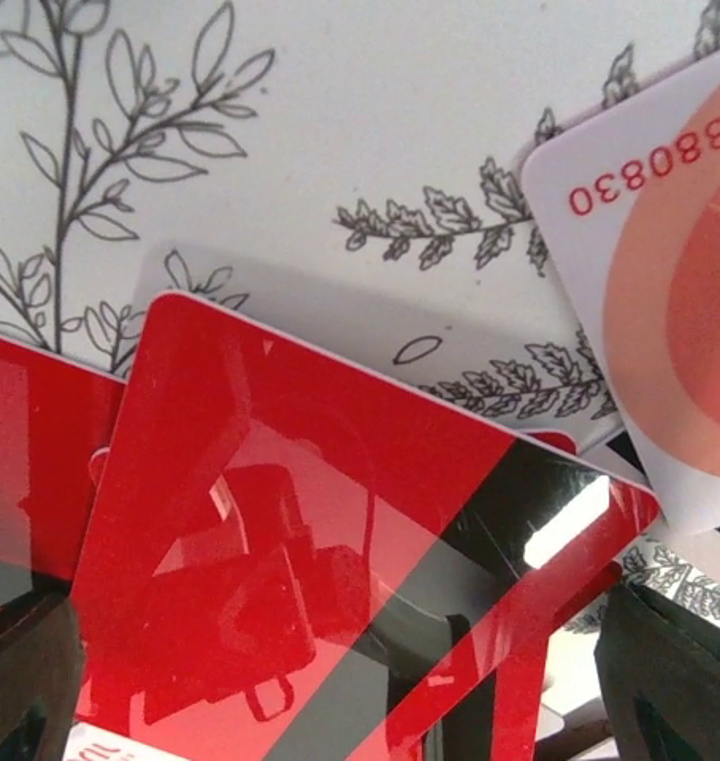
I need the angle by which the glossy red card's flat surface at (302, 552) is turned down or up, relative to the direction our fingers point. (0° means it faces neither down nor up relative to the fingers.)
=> down by 9 deg
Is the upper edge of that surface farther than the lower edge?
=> no
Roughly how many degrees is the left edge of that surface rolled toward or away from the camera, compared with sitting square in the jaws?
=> away by 1 deg
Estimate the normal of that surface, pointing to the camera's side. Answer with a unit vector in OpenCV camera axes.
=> x=0.00, y=0.55, z=-0.83
